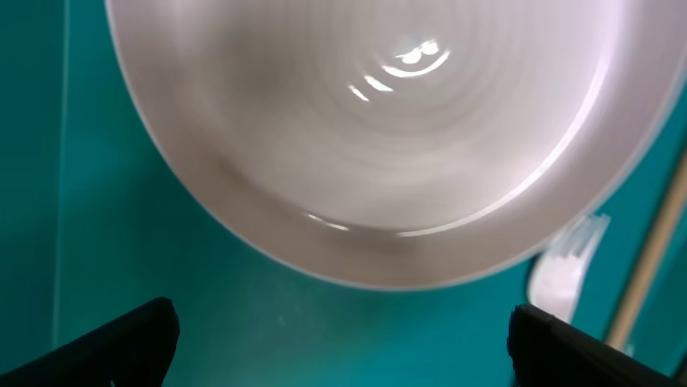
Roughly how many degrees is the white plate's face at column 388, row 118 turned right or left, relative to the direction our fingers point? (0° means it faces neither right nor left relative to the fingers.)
Right by 6 degrees.
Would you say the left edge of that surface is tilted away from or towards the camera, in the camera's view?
Towards the camera.
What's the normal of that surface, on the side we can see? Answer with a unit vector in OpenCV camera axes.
x=0.10, y=0.23, z=-0.97
